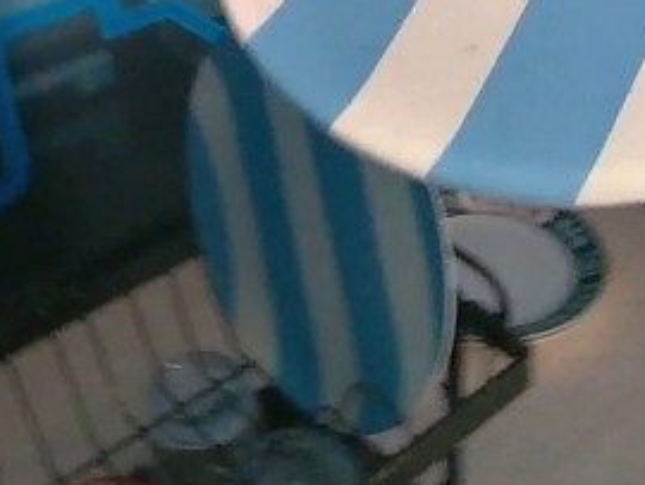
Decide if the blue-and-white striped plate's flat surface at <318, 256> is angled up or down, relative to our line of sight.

down

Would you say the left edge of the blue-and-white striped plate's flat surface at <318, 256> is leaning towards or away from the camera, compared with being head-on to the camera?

away

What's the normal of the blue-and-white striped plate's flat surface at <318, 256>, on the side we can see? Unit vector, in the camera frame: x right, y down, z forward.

(-0.78, 0.27, -0.57)

